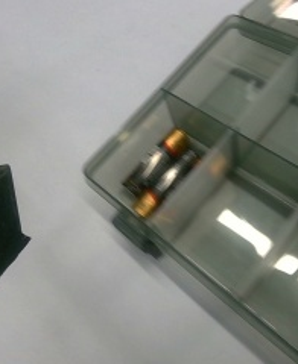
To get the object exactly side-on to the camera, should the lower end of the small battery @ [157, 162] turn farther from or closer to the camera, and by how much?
turn it 8 degrees farther from the camera
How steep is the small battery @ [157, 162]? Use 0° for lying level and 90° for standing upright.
3 degrees
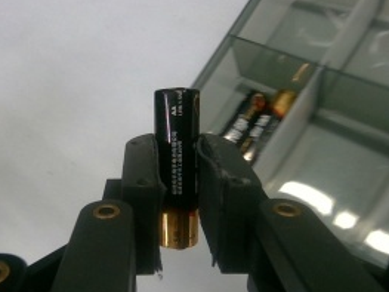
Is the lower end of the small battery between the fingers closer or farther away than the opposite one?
farther away
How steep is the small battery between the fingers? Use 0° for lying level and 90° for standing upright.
32 degrees
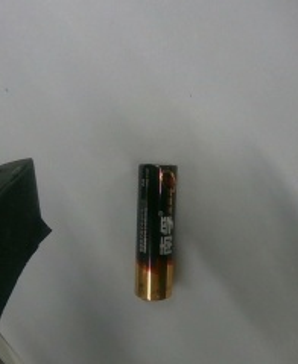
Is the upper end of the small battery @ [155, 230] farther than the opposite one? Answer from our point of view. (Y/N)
N
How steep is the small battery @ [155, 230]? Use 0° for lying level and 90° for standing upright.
0 degrees
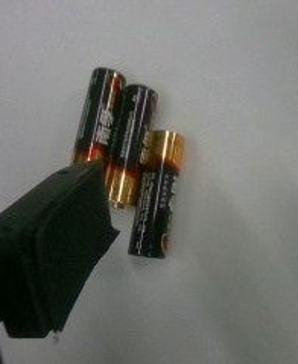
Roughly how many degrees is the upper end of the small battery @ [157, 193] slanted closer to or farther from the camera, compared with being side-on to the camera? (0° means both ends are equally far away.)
7 degrees farther from the camera
